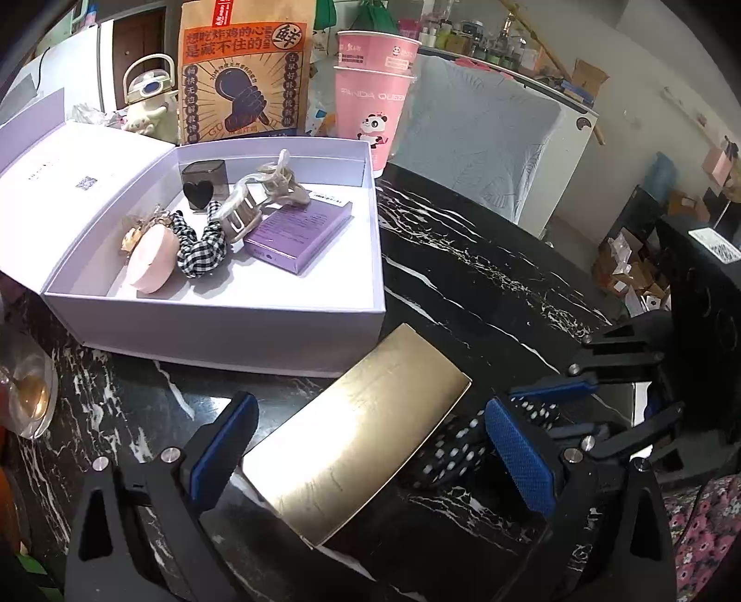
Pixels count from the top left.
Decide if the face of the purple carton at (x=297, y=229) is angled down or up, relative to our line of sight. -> up
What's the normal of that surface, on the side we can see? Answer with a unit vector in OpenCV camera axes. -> (0.17, -0.62, -0.77)
